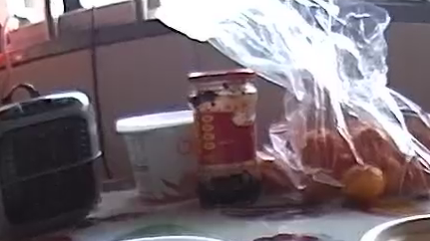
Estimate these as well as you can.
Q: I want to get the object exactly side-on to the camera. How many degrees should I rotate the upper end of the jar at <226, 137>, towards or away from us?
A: turn it away from us by 8 deg
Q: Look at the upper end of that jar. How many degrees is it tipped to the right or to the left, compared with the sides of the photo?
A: left by 4 deg
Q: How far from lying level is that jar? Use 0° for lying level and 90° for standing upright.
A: 89 deg
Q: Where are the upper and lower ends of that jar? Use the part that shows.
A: <221, 70> and <231, 205>
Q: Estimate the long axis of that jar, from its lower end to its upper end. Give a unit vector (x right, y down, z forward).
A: (-0.09, -0.99, -0.10)
